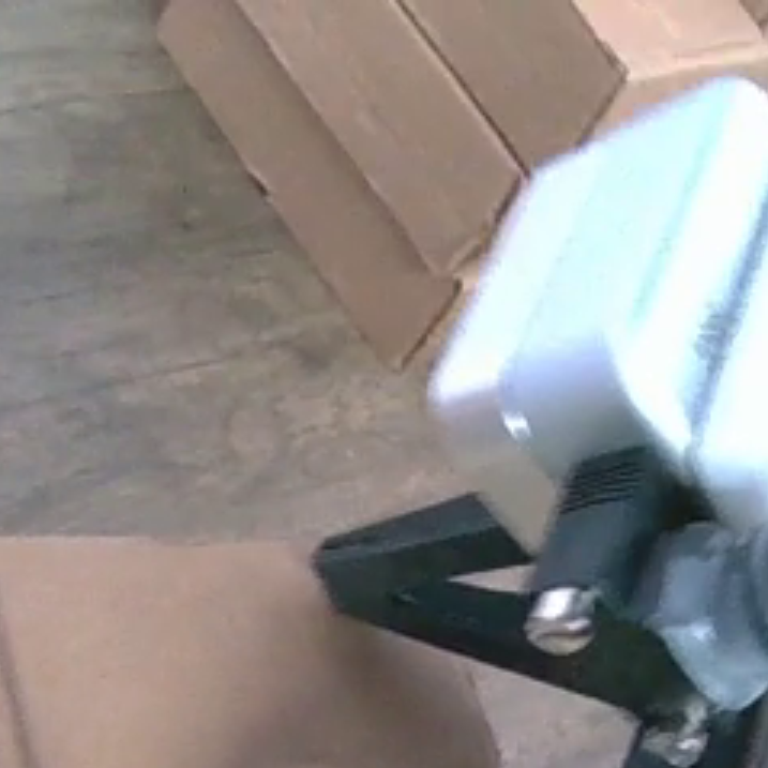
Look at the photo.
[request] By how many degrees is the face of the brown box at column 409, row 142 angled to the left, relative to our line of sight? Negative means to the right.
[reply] 39
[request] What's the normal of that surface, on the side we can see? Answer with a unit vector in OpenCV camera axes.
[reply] x=-0.64, y=0.22, z=-0.74
